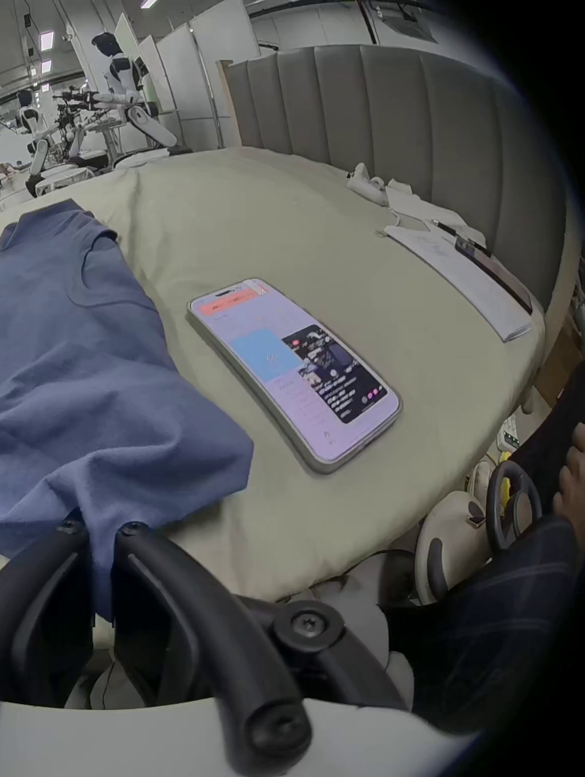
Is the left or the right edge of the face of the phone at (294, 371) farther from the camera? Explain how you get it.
Normal (right, down, forward): x=0.18, y=-0.64, z=-0.75
Result: Right

